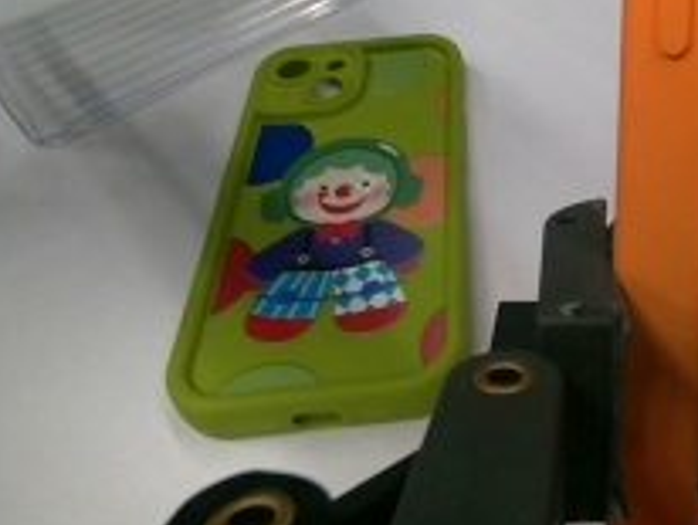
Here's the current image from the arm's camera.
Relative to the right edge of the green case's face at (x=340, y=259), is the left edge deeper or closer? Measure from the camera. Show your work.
Normal (right, down, forward): [-0.25, -0.62, -0.74]
Result: Deeper.
